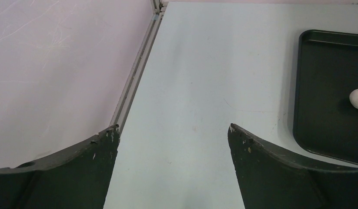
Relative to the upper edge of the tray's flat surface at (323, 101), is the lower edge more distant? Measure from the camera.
No
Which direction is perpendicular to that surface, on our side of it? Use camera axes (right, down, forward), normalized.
[-0.11, -0.47, -0.88]
